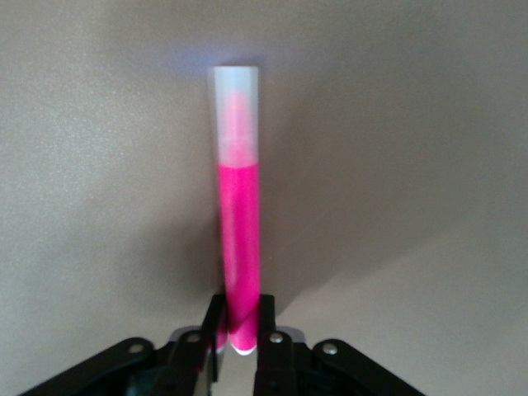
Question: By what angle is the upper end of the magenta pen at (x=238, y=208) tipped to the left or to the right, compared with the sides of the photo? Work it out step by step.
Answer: Ends: upper (x=232, y=66); lower (x=244, y=354)
Result: 2 degrees to the left

